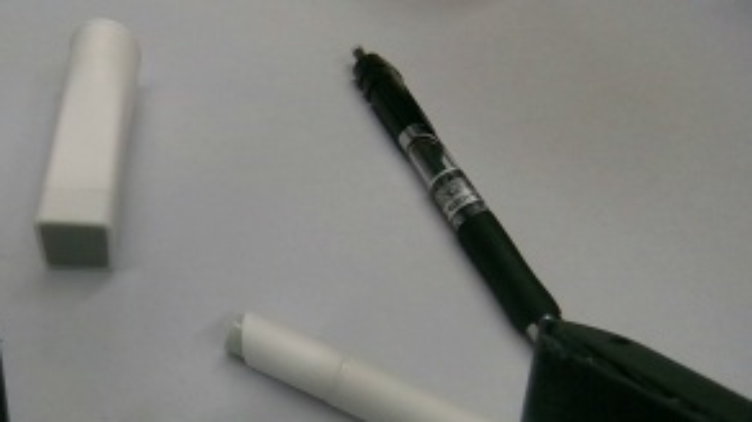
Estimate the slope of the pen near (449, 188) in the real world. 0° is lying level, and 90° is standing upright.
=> 1°
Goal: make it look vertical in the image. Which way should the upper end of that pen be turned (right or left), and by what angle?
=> Turn it right by 34°
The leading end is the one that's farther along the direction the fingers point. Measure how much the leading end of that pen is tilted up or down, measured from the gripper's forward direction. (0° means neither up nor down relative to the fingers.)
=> Up by 39°
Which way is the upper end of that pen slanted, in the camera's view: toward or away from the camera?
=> Away from the camera
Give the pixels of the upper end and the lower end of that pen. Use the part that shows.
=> (356, 49) and (545, 333)
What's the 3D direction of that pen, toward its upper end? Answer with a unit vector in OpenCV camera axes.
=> x=-0.40, y=-0.73, z=0.55
